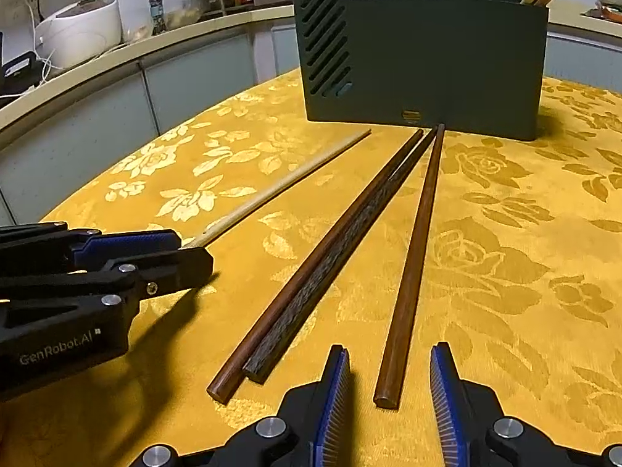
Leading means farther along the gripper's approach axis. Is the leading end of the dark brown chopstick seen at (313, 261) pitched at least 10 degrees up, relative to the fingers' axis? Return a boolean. true
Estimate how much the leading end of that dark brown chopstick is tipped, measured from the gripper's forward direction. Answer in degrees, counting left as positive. -22
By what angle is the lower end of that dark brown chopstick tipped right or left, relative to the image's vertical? 38 degrees left
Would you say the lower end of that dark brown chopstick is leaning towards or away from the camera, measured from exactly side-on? towards
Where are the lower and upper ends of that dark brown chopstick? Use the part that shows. (211, 396) and (422, 130)
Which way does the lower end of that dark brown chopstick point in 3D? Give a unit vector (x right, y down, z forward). x=-0.49, y=0.55, z=-0.68
